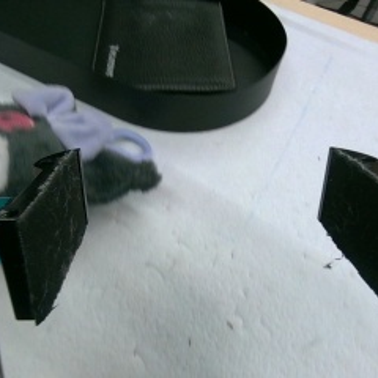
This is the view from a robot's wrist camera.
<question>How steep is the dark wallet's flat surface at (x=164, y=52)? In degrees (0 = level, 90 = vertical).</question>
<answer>4 degrees</answer>
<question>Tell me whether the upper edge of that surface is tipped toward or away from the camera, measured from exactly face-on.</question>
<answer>Away</answer>
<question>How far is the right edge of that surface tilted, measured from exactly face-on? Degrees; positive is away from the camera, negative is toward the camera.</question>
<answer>1</answer>
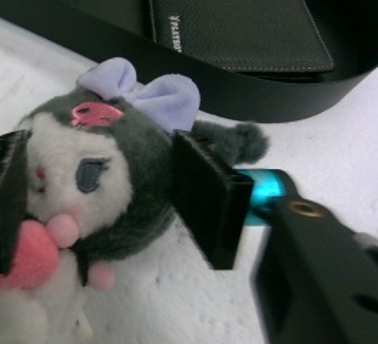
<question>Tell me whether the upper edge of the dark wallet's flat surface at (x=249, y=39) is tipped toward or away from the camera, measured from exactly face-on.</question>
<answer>Away</answer>
